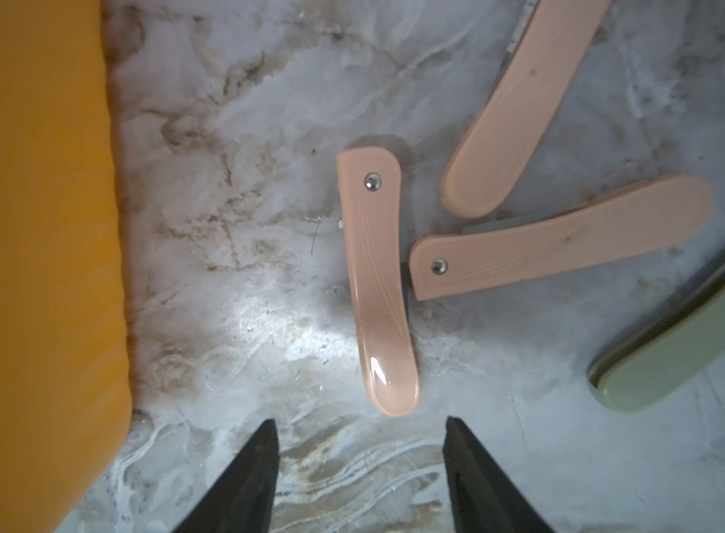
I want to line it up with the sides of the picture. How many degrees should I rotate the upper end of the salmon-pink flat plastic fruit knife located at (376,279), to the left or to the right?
turn it 7° right
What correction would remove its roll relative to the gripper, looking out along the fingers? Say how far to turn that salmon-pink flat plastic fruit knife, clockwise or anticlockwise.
turn it 9° clockwise
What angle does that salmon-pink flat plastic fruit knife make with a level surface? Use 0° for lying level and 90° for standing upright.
3°
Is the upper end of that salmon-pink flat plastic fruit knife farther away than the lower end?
no
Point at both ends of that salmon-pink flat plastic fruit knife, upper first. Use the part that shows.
(359,148) and (394,416)
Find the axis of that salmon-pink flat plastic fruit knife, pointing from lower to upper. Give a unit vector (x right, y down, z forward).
[-0.15, -0.96, -0.22]
